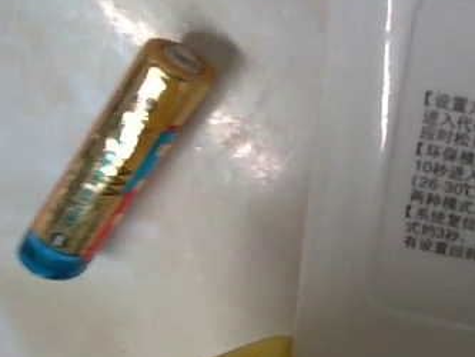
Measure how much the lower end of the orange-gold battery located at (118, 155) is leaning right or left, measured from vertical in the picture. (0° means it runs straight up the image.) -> left by 33 degrees
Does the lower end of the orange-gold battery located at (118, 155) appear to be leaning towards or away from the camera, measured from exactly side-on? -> away from the camera
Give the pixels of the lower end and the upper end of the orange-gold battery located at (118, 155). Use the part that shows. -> (41, 275) and (187, 48)
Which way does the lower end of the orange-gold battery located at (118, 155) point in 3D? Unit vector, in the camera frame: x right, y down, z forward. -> (-0.49, 0.74, 0.45)
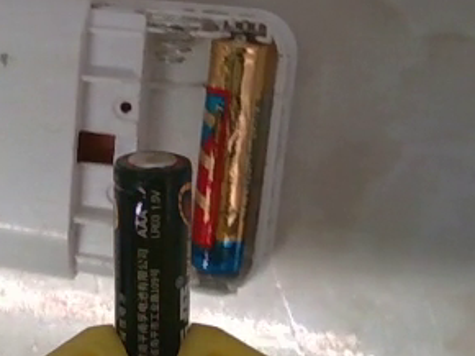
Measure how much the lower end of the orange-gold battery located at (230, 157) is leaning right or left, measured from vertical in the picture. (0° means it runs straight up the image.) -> left by 7 degrees
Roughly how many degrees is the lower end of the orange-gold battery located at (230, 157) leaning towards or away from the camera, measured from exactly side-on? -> away from the camera by 12 degrees
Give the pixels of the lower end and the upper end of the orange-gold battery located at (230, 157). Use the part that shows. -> (216, 277) and (245, 38)
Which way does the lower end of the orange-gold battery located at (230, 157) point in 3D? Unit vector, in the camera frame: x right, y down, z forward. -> (-0.12, 0.97, 0.23)
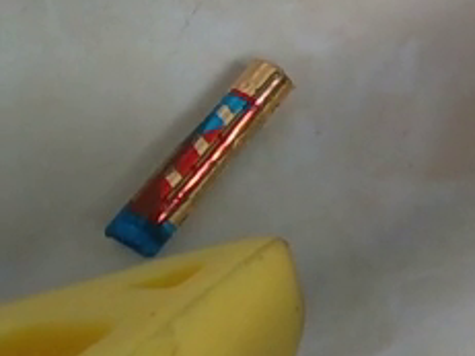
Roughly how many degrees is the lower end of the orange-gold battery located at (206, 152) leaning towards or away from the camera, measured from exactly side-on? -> towards the camera by 12 degrees
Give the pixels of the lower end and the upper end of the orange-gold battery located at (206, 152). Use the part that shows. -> (124, 245) and (279, 69)
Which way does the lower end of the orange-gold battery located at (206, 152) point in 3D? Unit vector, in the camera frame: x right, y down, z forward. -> (-0.59, 0.78, -0.19)
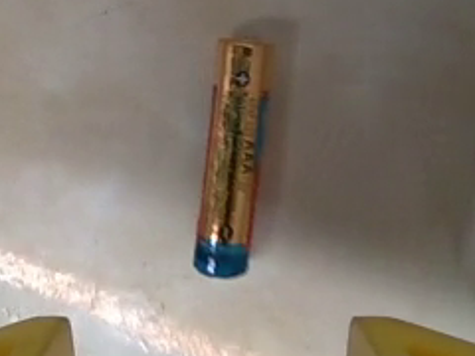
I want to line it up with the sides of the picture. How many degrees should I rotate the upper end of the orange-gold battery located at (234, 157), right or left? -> turn it left by 6 degrees
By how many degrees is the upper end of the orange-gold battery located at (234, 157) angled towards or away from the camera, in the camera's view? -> towards the camera by 10 degrees
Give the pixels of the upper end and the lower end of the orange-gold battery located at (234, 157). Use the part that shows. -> (247, 39) and (221, 278)
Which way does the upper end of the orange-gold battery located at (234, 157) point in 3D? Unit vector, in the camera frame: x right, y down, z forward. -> (0.11, -0.97, -0.19)
